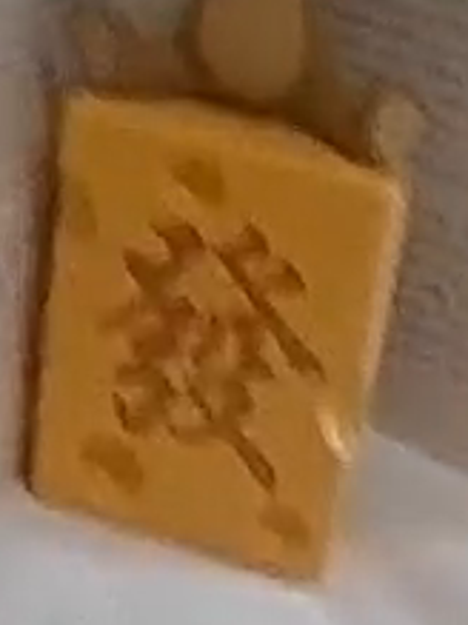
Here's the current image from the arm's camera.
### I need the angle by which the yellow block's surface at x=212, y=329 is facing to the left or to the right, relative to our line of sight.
left by 11°

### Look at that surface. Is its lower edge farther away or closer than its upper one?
farther away

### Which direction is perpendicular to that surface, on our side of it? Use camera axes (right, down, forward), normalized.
[-0.17, 0.29, -0.94]

